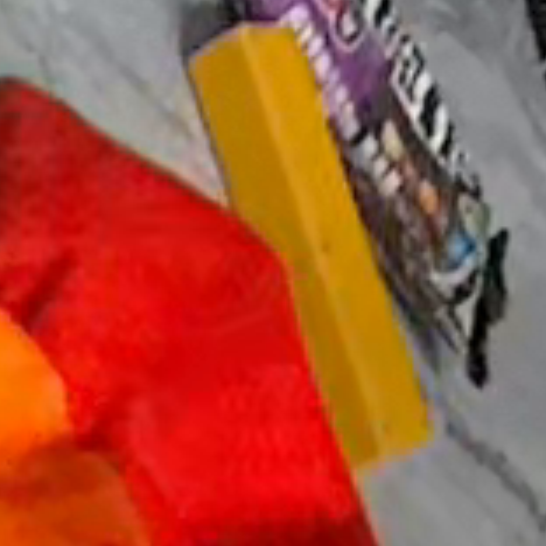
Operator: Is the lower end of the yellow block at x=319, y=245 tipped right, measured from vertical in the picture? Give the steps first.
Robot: Ends: lower x=400, y=453; upper x=234, y=28
Result: yep
